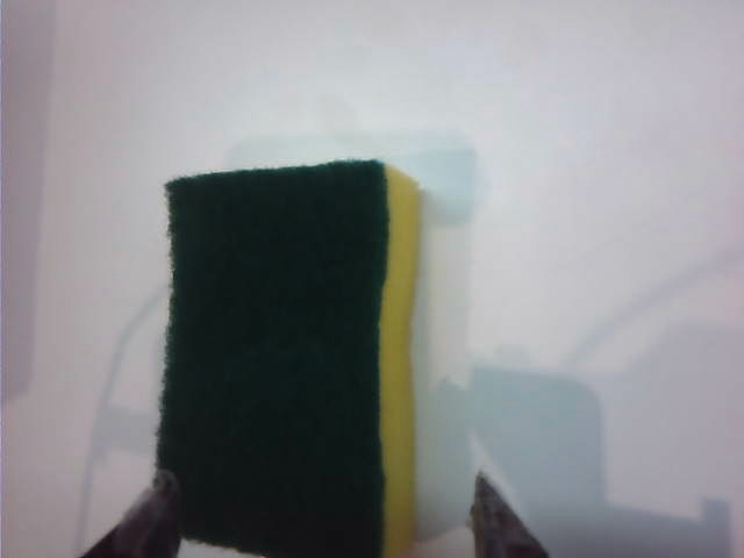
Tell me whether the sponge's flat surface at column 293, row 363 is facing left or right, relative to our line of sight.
left
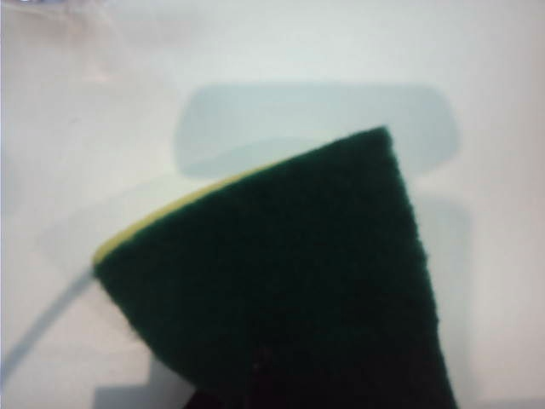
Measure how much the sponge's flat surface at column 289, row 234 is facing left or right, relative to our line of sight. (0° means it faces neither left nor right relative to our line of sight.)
7° right
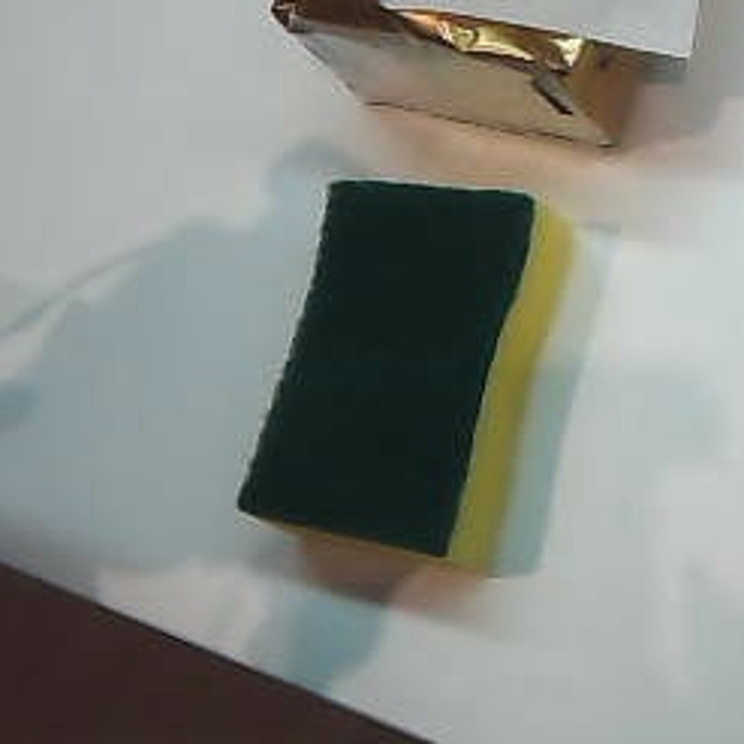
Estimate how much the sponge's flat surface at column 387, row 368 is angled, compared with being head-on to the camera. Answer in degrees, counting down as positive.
-19
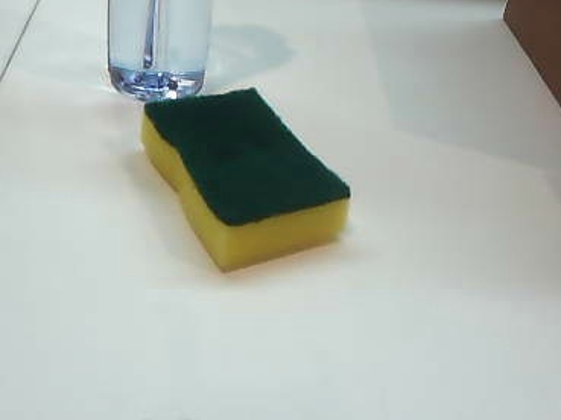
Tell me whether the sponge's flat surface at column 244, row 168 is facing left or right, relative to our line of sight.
right
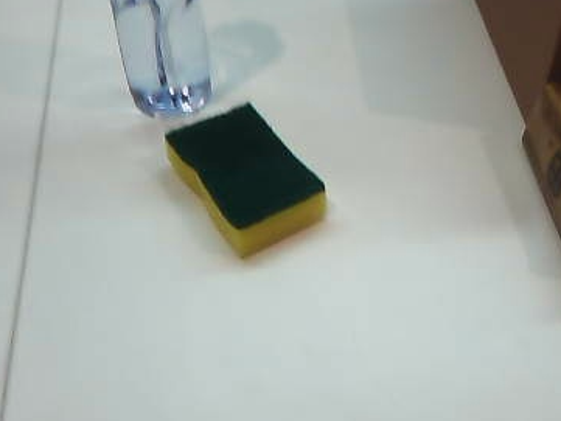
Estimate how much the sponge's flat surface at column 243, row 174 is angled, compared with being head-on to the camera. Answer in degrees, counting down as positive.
-44
